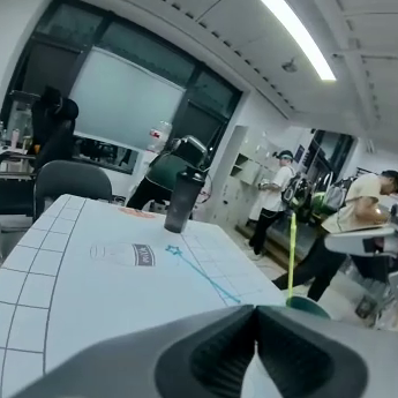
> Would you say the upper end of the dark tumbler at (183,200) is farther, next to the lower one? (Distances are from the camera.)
no
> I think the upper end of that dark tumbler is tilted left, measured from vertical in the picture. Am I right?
no
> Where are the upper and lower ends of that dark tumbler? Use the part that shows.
(195,169) and (172,232)
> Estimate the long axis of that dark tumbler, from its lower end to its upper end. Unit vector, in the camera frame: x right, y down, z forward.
(0.35, -0.90, -0.24)
